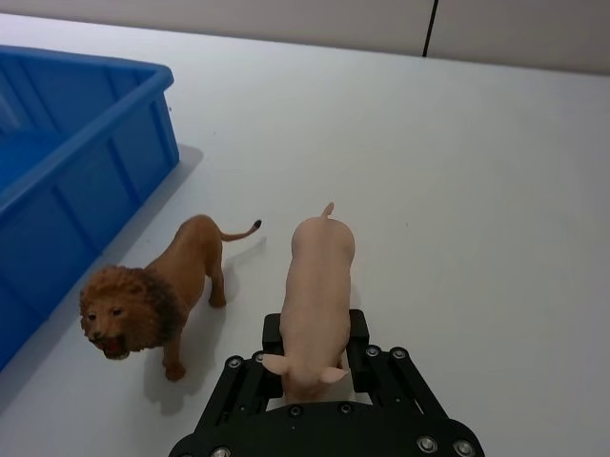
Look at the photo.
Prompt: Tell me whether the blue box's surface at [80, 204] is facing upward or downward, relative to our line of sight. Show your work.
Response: Normal (right, down, forward): (0.96, 0.24, -0.13)
Result: Down

